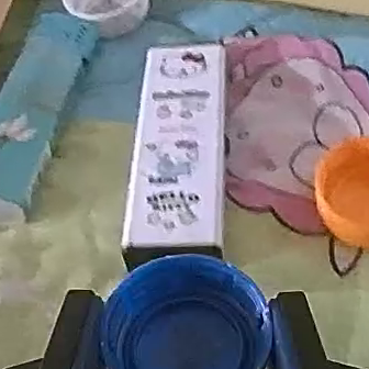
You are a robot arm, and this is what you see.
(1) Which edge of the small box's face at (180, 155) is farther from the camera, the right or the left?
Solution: Left.
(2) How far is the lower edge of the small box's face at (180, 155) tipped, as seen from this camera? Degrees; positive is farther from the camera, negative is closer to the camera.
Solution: -42
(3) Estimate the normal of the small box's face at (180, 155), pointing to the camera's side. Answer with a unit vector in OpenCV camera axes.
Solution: [-0.11, -0.63, -0.77]
